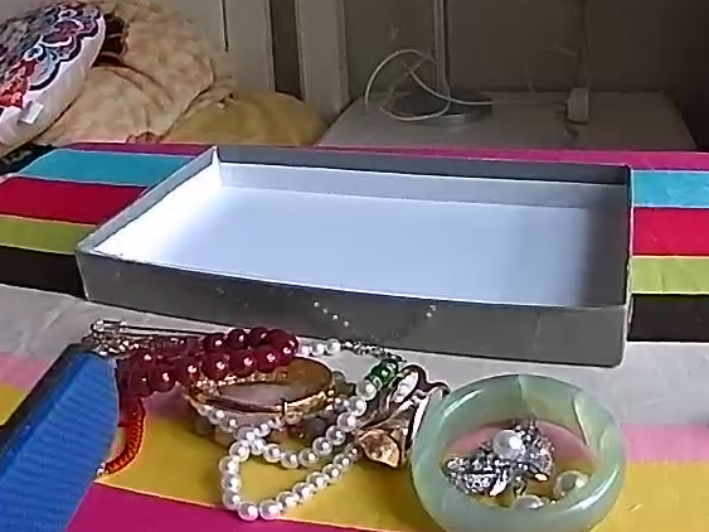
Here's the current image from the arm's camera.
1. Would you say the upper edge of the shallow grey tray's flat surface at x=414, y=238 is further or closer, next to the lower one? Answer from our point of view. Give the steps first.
Normal (right, down, forward): (-0.08, -0.86, -0.50)
Result: Further
